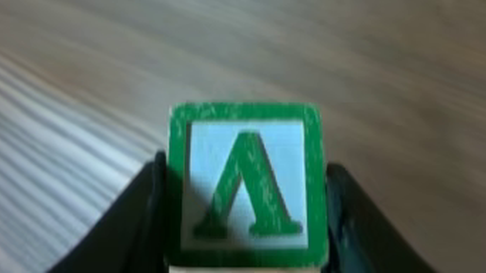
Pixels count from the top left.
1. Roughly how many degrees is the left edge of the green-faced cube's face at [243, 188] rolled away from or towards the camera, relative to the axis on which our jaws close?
0 degrees.
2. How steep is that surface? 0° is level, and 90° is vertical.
28 degrees.
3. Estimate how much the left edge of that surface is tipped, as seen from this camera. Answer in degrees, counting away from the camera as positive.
1
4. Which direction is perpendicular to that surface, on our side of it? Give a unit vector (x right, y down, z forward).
[-0.02, -0.08, -1.00]
